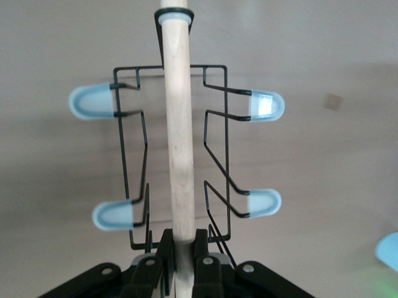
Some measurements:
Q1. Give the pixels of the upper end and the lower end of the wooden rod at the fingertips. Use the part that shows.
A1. (177, 18) and (185, 297)

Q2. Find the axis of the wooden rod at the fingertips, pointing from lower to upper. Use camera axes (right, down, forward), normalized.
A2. [-0.01, -0.98, -0.20]

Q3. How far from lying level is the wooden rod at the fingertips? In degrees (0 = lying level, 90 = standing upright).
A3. 6°

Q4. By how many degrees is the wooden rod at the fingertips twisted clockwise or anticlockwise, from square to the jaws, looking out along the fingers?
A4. 0°

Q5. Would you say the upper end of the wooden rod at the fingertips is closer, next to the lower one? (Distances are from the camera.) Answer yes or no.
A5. yes

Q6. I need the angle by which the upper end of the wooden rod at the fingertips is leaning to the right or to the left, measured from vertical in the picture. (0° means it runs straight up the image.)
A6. 2° left

